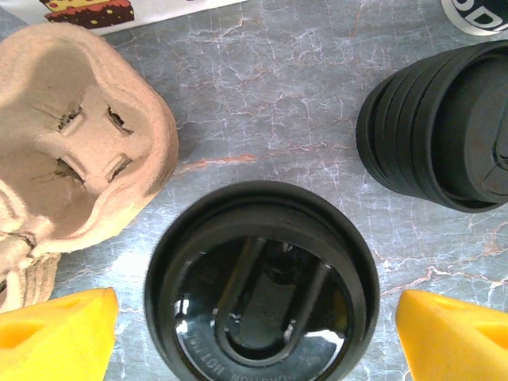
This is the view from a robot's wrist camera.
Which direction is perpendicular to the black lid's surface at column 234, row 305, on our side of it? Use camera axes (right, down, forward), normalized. x=-0.05, y=0.07, z=-1.00
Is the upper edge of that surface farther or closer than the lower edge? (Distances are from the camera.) closer
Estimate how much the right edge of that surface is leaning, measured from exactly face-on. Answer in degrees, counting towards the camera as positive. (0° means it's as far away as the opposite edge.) 7
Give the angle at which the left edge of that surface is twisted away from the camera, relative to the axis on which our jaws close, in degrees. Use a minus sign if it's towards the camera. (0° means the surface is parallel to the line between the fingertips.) 2
